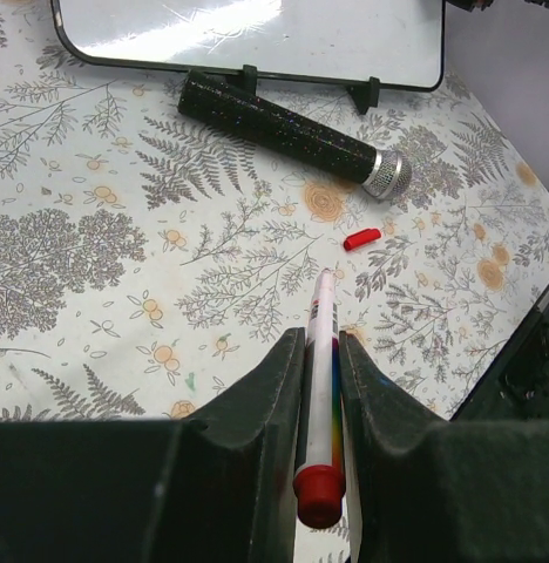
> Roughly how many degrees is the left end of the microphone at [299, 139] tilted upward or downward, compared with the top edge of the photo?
22 deg up
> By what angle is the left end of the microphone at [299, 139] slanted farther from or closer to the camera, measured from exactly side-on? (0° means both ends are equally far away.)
12 deg closer
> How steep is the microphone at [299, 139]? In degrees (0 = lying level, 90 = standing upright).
3 deg
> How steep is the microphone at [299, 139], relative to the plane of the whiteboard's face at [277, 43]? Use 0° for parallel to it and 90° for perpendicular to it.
16 deg
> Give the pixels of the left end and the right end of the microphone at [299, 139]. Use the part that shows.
[182, 91] and [408, 184]
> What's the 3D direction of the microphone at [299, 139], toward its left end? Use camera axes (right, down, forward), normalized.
[-0.93, -0.28, -0.23]
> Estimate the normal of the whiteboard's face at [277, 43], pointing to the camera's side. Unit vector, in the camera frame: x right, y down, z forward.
[0.46, 0.16, -0.87]
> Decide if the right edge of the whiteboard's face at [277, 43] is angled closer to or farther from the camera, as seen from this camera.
Farther
